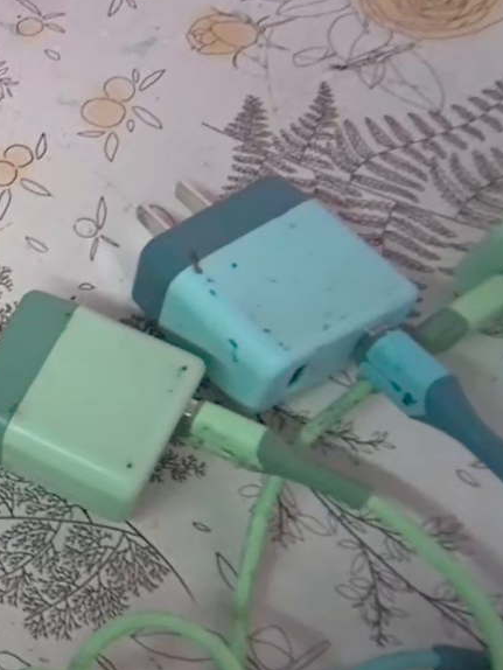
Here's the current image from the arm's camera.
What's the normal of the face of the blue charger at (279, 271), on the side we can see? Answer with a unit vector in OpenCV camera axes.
[0.20, -0.49, -0.85]

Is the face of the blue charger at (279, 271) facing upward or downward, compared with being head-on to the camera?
Upward

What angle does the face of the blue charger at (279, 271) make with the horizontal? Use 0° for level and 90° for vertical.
5 deg

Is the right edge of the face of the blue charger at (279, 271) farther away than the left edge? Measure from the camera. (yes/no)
Yes

